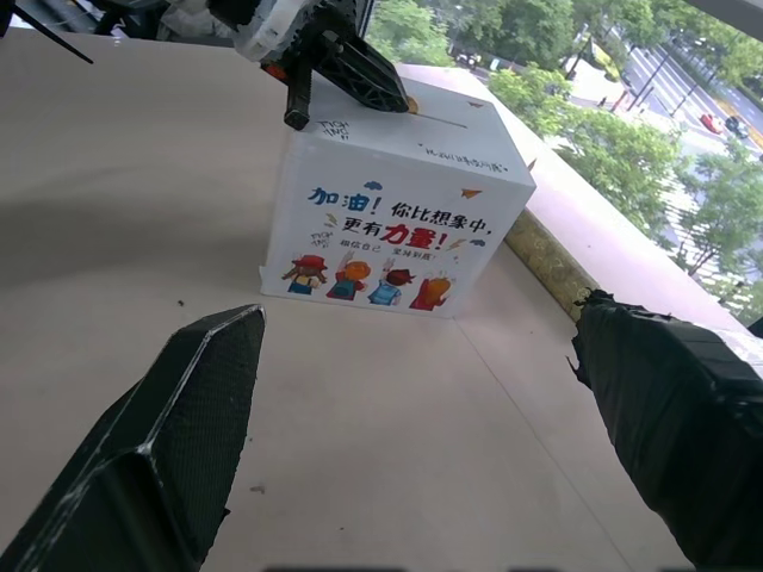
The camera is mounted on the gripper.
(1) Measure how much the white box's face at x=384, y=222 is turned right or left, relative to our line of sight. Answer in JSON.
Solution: {"direction": "right", "degrees": 8}
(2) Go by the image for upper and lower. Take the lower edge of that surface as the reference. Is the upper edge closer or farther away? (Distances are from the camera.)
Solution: Closer.
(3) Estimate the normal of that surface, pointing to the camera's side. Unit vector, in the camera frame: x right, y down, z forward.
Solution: [0.10, 0.68, -0.73]
